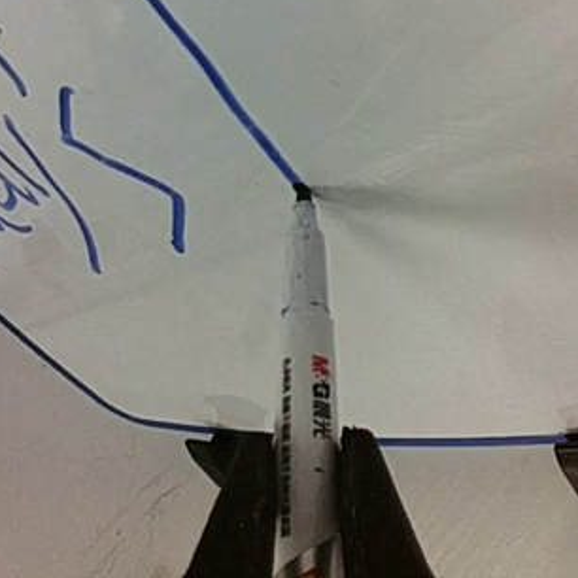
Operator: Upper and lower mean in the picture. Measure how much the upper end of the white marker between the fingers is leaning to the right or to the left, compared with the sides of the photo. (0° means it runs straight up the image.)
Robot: 0 degrees.
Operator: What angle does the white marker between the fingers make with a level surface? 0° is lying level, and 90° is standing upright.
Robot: 20 degrees.
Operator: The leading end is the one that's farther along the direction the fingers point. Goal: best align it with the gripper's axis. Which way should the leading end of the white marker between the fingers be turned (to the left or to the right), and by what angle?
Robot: 0 degrees.
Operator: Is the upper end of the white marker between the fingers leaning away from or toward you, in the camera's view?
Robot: Away.
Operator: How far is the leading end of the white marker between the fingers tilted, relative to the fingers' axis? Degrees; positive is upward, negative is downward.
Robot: 2
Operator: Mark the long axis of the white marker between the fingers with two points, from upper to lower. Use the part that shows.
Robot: [305, 185] and [307, 577]
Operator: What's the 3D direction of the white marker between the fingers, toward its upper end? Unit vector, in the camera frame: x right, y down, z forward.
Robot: (0.02, -0.68, 0.73)
